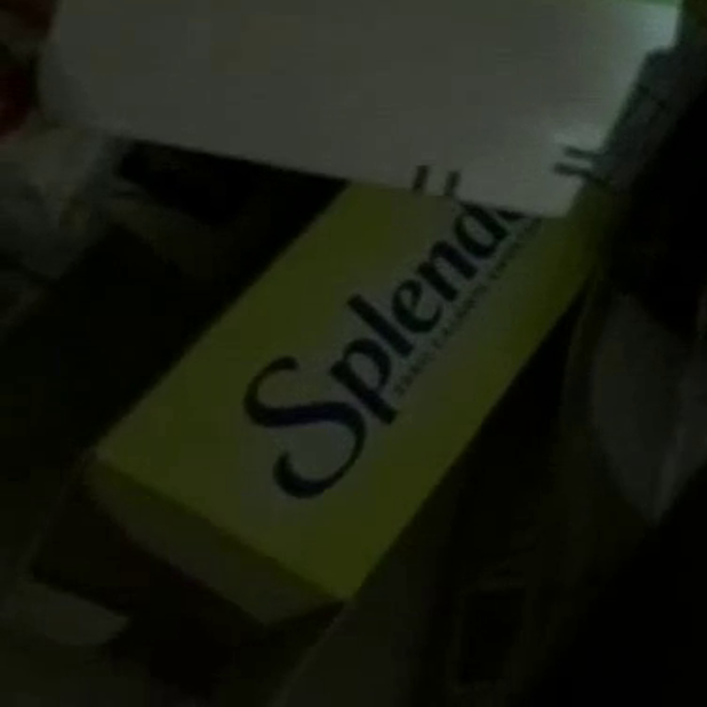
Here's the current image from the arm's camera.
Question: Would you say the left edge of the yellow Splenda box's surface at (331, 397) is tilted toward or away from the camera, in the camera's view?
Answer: toward the camera

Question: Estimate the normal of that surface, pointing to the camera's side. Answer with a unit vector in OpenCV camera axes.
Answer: [0.31, -0.13, -0.94]

